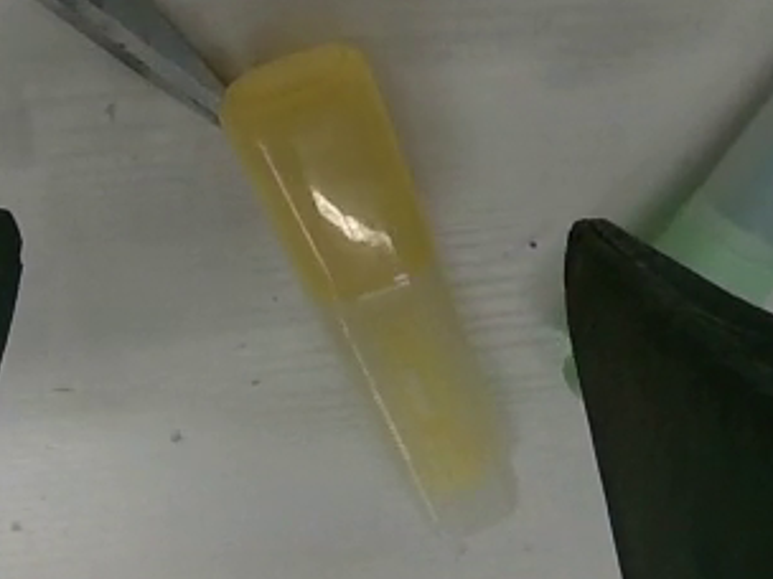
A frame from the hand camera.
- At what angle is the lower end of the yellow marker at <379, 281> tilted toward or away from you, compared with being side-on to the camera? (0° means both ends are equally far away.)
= 48° away
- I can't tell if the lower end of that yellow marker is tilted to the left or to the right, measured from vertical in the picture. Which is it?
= right
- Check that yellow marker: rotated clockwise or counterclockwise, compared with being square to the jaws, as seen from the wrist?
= CCW
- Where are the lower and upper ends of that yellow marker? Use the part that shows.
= <491, 520> and <275, 60>
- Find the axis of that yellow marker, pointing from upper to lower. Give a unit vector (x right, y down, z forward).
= (0.30, 0.64, 0.71)
